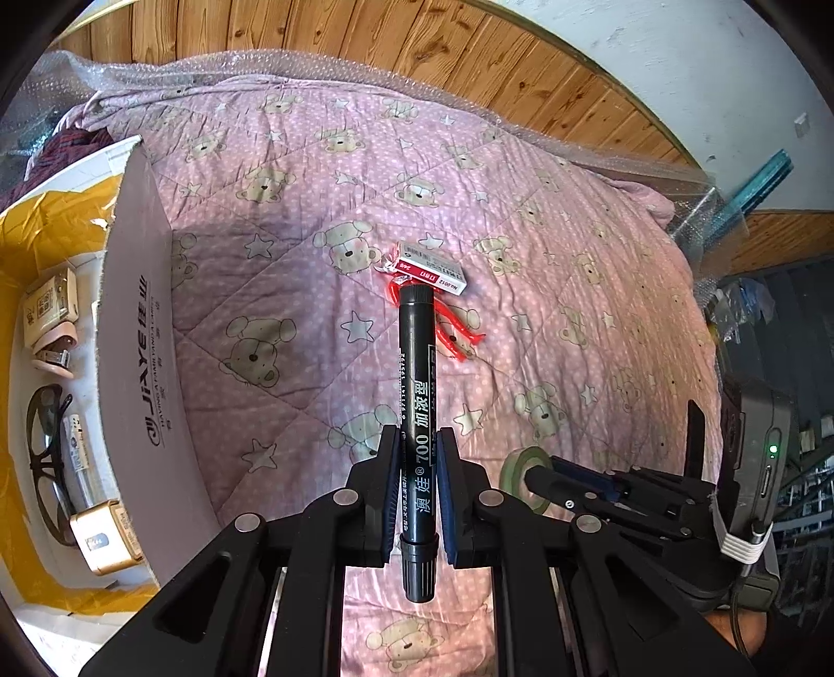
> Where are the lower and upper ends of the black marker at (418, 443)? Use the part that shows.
(419, 603) and (417, 280)
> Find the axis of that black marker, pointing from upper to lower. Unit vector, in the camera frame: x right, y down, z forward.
x=0.01, y=0.98, z=-0.19
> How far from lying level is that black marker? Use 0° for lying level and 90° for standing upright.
10 degrees
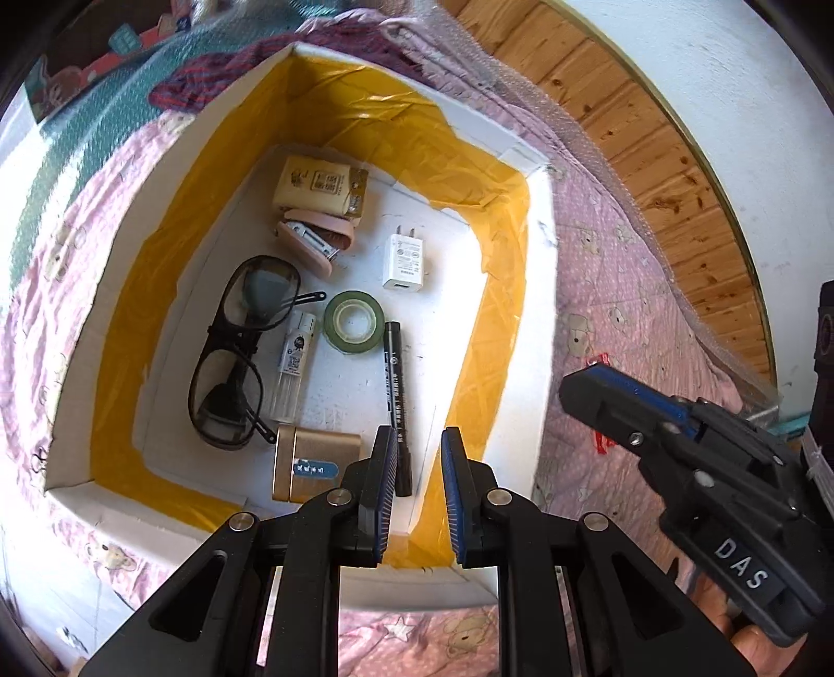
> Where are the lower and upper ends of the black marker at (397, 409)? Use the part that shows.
(408, 497) and (388, 321)
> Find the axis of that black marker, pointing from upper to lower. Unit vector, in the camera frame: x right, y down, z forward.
x=0.11, y=0.98, z=-0.16
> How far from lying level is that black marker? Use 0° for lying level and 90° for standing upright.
1 degree
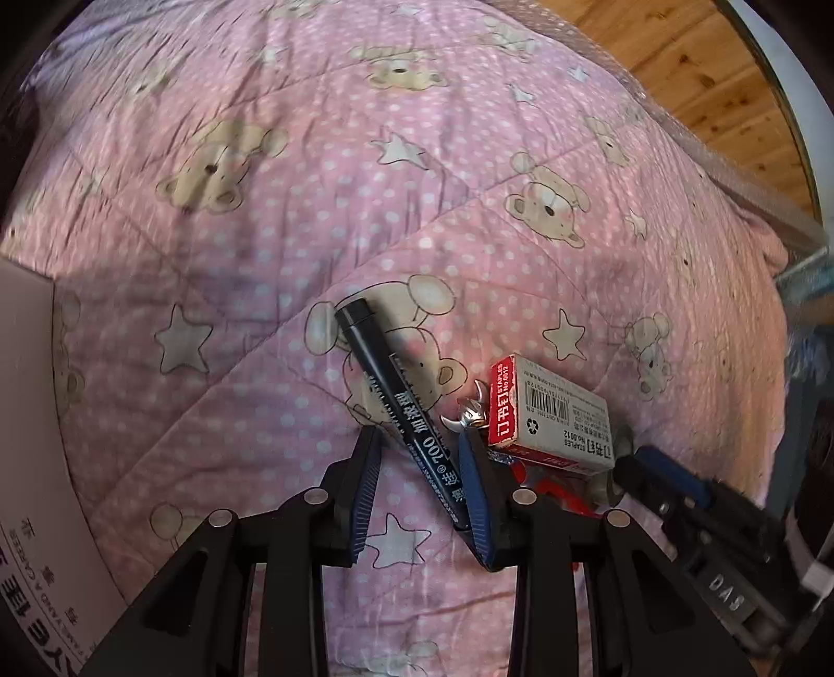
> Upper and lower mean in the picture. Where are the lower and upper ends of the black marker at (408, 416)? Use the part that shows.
(473, 526) and (347, 304)
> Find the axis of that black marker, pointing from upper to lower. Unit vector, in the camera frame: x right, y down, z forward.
x=0.48, y=0.87, z=-0.04
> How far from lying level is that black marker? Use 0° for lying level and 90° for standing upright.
4 degrees
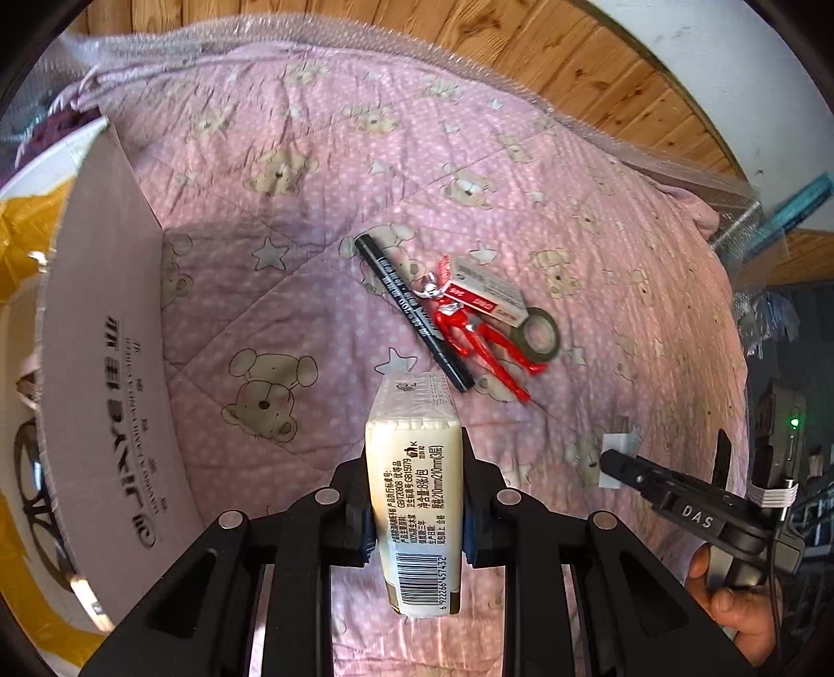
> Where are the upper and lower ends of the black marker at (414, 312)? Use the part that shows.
(359, 236) and (468, 389)
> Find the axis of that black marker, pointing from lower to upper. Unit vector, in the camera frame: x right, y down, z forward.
x=-0.57, y=-0.82, z=0.05
